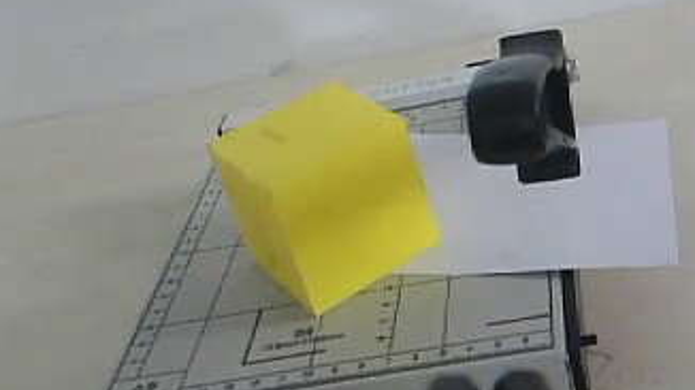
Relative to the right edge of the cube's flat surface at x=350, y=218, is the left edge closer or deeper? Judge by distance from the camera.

closer

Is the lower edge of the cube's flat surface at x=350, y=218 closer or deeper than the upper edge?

deeper

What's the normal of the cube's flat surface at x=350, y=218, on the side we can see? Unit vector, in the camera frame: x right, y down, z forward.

x=0.47, y=0.36, z=-0.81

